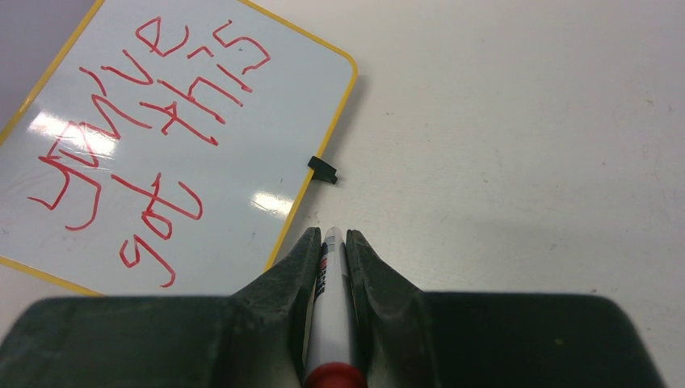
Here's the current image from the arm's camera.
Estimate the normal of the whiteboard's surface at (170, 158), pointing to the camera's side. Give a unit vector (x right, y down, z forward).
x=0.24, y=-0.16, z=-0.96
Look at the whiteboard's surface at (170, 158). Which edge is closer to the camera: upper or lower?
lower
